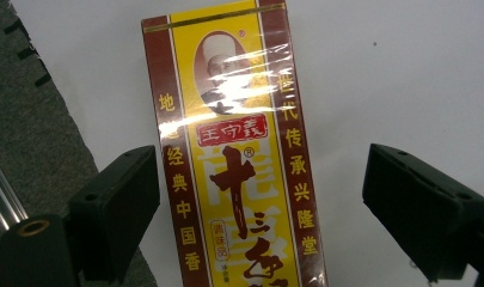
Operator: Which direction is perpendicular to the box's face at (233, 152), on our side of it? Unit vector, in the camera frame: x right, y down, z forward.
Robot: x=-0.01, y=0.02, z=-1.00
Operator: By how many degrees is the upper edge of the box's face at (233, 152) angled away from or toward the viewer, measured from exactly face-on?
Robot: toward by 3°
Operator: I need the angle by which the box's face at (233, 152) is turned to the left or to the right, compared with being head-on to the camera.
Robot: left by 2°
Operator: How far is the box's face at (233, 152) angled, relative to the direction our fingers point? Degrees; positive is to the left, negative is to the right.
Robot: 2
